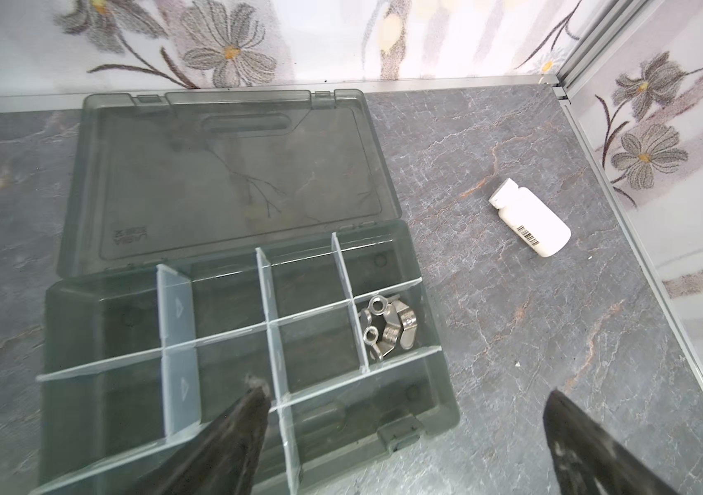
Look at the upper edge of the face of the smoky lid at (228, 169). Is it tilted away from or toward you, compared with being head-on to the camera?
Away

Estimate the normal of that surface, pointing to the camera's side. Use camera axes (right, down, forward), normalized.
[0.09, -0.30, -0.95]

